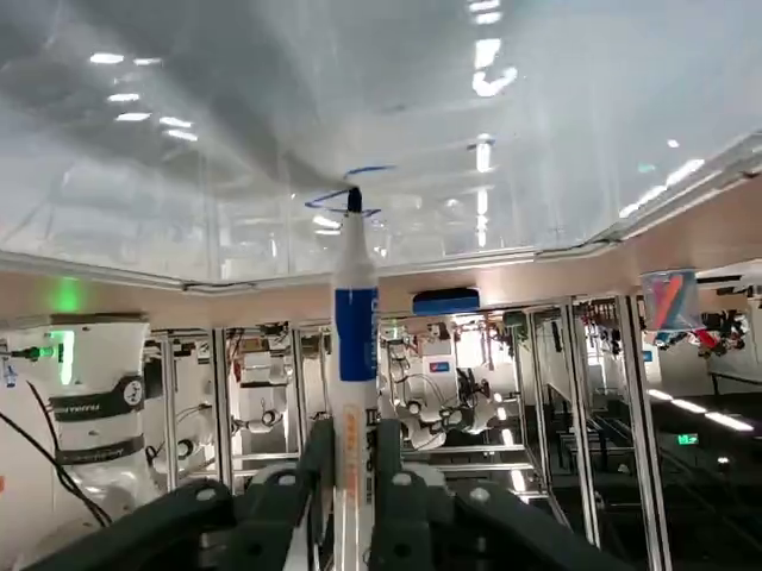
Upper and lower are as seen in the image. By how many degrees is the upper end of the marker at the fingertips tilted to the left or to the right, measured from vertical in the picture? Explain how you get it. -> Ends: upper [354, 188]; lower [353, 570]
Result: 0 deg
